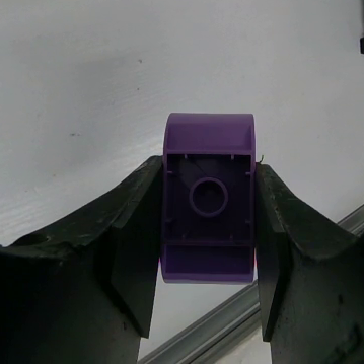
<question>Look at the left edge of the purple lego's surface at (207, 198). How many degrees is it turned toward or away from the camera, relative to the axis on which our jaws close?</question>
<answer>1° away.</answer>
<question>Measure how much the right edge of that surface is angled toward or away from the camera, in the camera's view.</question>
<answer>4° toward.</answer>
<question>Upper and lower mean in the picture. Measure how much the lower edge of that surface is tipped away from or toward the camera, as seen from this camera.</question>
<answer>0°.</answer>
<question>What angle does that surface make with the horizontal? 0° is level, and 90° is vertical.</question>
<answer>44°.</answer>
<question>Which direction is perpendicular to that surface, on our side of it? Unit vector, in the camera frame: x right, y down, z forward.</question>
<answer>(-0.12, -0.05, -0.99)</answer>
